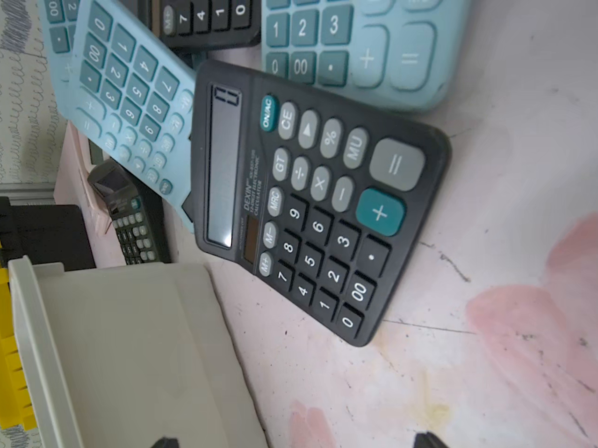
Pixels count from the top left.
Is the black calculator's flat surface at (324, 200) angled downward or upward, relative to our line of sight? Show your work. Normal (right, down, forward): (-0.61, 0.24, -0.76)
Result: downward
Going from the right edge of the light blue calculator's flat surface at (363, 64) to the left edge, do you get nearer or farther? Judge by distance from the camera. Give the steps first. Normal (right, down, forward): (-0.69, 0.23, -0.69)
Result: farther
